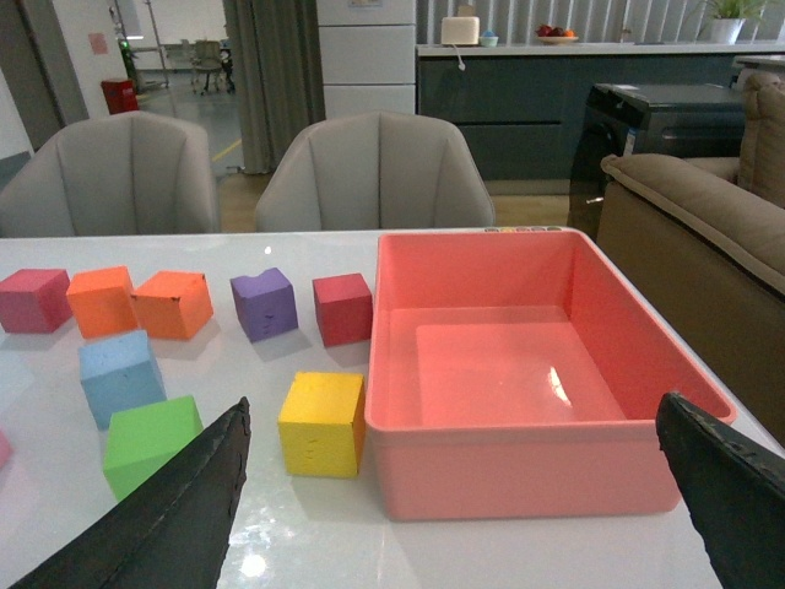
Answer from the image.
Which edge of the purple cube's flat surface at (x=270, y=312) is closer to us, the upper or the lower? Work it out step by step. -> Normal (right, down, forward): [0.48, 0.44, -0.76]
Result: upper
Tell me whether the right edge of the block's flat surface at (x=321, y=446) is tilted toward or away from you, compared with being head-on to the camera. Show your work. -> Normal (right, down, forward): [-0.10, 0.50, -0.86]
Result: toward
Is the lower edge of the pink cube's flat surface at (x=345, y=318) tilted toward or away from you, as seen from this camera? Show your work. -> Normal (right, down, forward): [0.25, 0.49, -0.83]
Result: away
